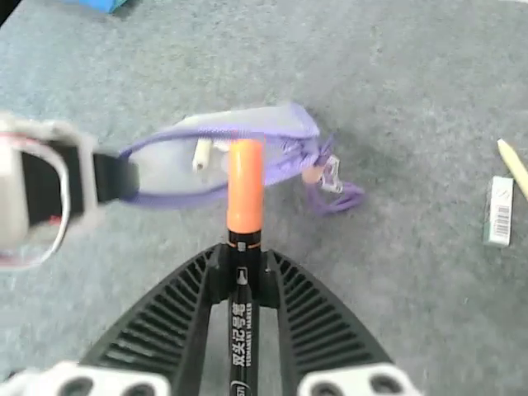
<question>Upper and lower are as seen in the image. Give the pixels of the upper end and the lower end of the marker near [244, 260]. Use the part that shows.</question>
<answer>[247, 139] and [241, 395]</answer>
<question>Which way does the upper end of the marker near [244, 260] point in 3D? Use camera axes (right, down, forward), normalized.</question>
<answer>(0.02, -1.00, -0.02)</answer>
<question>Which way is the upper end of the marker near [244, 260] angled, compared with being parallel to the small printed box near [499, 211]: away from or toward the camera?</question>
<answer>Toward the camera.</answer>
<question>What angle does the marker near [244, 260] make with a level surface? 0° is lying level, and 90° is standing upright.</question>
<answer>21°.</answer>
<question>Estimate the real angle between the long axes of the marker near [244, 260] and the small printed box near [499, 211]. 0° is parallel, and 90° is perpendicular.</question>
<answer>24°.</answer>
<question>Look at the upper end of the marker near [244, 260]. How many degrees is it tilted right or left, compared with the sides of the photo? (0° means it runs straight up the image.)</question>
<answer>1° right.</answer>
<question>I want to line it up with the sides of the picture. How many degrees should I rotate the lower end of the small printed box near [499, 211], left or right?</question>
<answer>Turn it 6° right.</answer>
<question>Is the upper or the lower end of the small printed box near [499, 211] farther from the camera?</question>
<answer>The upper end.</answer>
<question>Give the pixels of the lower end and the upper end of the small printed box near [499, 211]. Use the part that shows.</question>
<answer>[495, 246] and [502, 177]</answer>
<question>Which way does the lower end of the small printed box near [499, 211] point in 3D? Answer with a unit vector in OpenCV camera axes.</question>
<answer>(-0.28, 0.92, -0.29)</answer>
